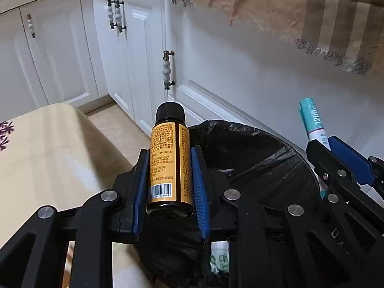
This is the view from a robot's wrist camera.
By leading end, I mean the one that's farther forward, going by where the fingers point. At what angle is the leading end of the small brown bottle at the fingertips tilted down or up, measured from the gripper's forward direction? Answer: 31 degrees up
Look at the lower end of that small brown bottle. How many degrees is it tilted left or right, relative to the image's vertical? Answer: 0 degrees
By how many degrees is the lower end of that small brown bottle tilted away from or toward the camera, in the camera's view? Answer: 31 degrees toward
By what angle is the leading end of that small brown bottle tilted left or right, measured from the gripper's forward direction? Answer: 1 degree right
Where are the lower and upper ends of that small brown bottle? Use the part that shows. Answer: column 170, row 218 and column 170, row 102
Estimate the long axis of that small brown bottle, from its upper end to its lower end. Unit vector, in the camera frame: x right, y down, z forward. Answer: (0.06, 0.84, -0.54)
